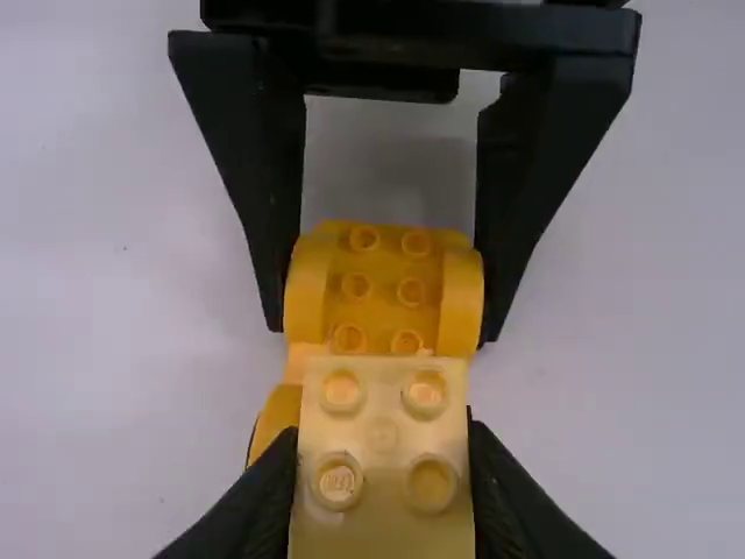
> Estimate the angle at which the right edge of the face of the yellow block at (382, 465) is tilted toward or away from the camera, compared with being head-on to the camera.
1 degree away
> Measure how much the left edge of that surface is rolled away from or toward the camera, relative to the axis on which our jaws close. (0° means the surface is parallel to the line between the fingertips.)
1 degree toward
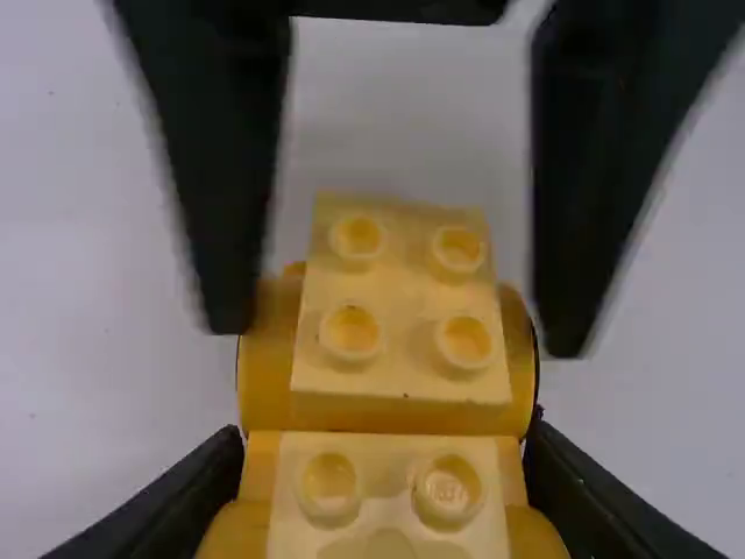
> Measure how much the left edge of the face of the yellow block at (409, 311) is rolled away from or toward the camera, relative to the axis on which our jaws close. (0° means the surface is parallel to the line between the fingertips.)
2 degrees toward
